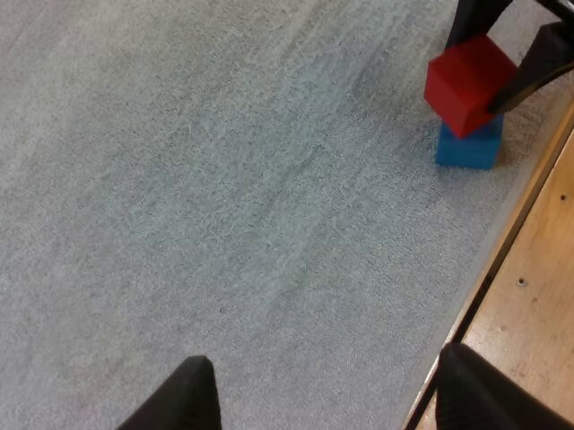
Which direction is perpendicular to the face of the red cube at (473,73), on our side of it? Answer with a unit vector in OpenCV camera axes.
(-0.19, -0.25, -0.95)
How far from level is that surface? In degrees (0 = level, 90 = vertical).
7°.
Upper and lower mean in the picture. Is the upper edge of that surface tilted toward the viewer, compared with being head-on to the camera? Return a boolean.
False
